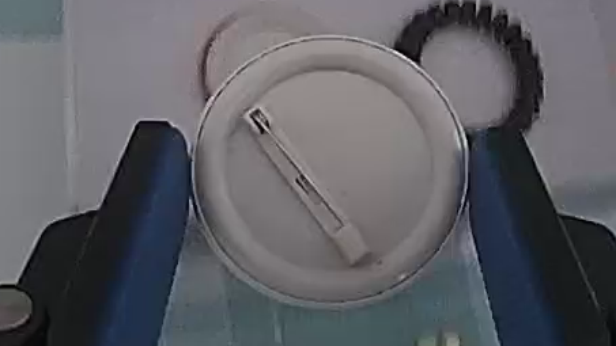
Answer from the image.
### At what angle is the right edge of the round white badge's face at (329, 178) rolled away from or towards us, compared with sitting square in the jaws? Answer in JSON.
{"direction": "towards", "degrees": 4}

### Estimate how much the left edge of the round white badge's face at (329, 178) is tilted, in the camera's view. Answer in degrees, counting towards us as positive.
-3

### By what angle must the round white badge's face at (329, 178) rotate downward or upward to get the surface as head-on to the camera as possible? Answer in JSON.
{"turn": "down", "degrees": 8}

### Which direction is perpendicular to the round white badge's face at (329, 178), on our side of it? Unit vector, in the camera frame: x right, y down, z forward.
x=-0.07, y=-0.14, z=-0.99

